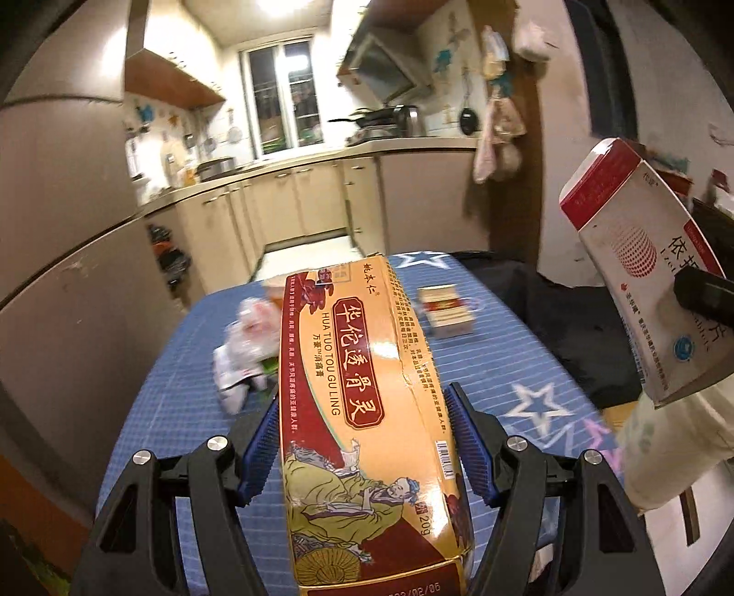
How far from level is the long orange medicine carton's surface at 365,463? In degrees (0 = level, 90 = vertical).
16°
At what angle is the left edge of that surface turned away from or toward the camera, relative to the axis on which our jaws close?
0°
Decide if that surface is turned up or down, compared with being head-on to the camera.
Up
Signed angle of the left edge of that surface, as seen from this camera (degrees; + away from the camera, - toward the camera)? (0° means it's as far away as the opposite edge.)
0
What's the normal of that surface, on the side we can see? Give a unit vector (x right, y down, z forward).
[0.01, -0.72, -0.70]
